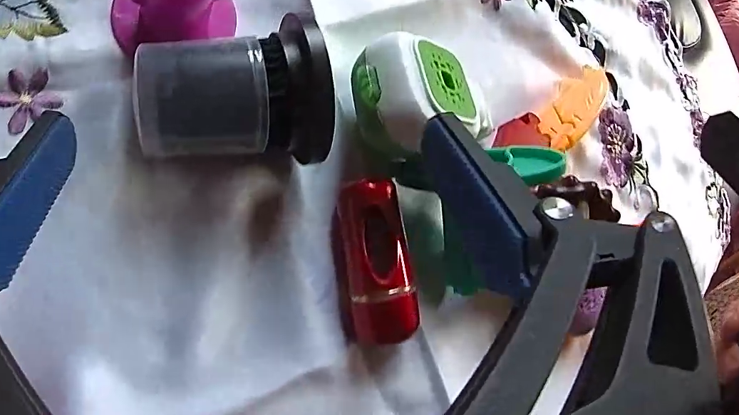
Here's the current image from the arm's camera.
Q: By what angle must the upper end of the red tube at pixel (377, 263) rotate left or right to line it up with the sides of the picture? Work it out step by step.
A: Ends: upper (362, 178); lower (388, 346)
Result: Turn it 9 degrees right.
